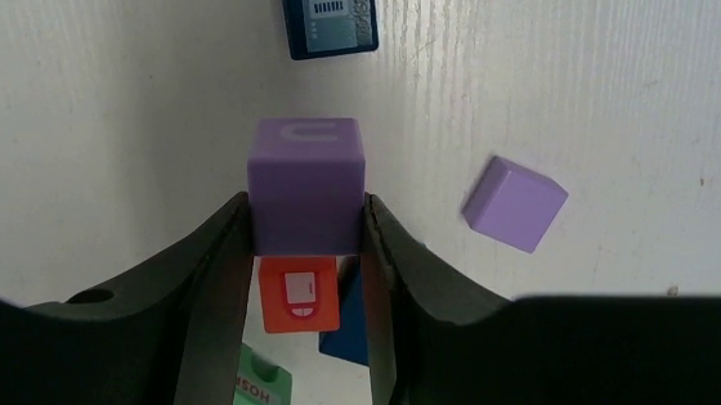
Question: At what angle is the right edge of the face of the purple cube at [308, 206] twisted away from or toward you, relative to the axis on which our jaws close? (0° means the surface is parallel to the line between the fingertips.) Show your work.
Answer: Normal (right, down, forward): [0.10, 0.51, -0.85]
Line between the fingertips: [1.00, 0.01, 0.06]
Result: Away by 3 degrees.

